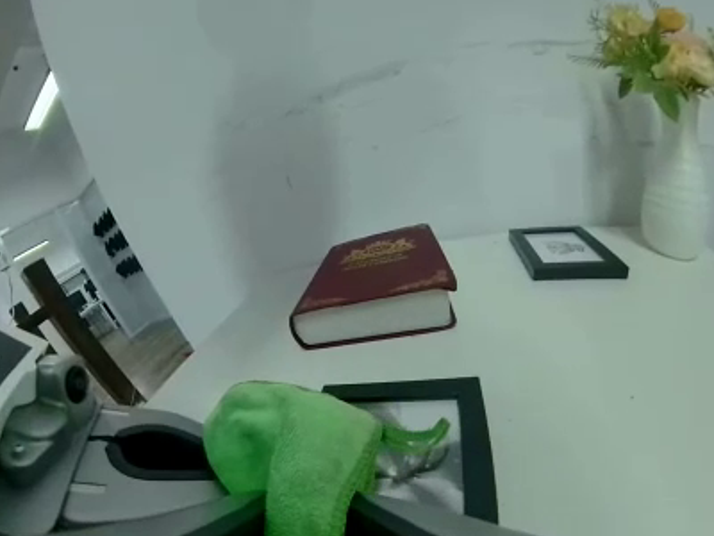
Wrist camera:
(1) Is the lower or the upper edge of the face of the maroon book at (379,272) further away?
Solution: upper
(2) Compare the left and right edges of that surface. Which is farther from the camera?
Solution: left
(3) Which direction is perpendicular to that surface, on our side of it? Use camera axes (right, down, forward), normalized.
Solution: [-0.27, -0.91, -0.32]
